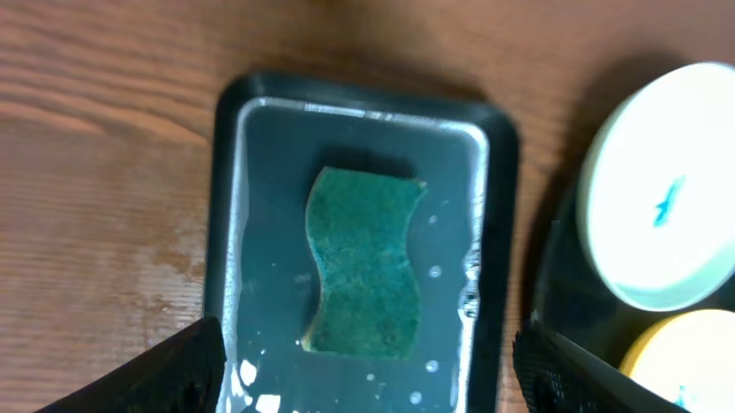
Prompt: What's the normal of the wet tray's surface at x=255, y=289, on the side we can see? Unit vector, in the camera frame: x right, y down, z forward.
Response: [0.19, 0.03, -0.98]

